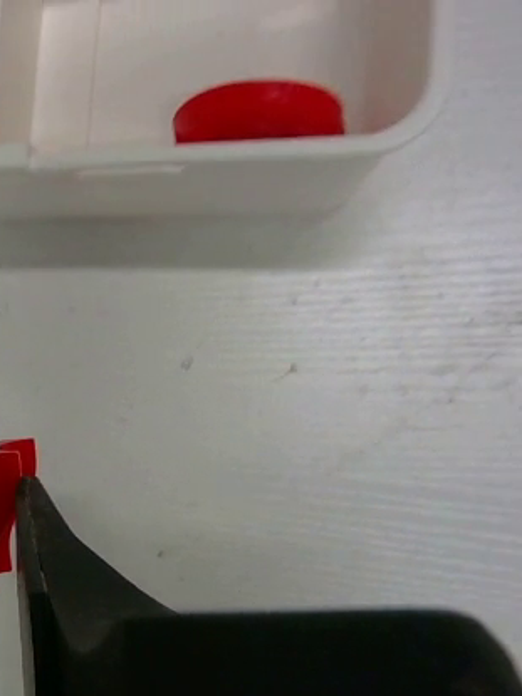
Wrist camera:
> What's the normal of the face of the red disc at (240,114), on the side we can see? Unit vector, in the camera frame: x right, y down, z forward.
(-0.22, 0.73, -0.64)
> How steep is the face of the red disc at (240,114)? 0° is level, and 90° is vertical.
57 deg.
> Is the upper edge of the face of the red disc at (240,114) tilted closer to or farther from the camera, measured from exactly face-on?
Closer to the camera.
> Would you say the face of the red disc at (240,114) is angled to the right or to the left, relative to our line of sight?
To the left.
